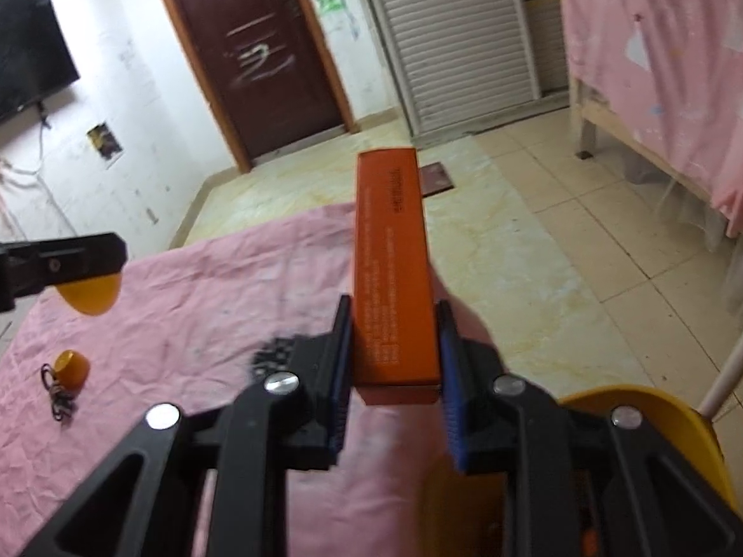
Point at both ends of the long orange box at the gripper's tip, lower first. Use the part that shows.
(400, 404) and (383, 147)
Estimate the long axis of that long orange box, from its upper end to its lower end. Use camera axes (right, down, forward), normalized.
(0.03, 0.86, -0.50)
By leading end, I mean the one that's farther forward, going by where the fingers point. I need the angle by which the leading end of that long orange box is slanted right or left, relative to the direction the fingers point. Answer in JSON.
{"direction": "left", "degrees": 4}
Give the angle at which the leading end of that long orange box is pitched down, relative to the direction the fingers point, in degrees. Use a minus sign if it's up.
-36
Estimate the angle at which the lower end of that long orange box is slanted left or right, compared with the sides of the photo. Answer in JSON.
{"direction": "right", "degrees": 4}
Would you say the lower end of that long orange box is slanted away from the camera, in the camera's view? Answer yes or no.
No
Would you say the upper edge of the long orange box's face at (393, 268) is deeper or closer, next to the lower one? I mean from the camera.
Deeper
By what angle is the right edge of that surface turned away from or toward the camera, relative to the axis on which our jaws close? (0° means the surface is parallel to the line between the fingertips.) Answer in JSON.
{"direction": "toward", "degrees": 5}
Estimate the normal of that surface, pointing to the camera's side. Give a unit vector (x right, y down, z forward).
(-0.13, -0.50, -0.86)
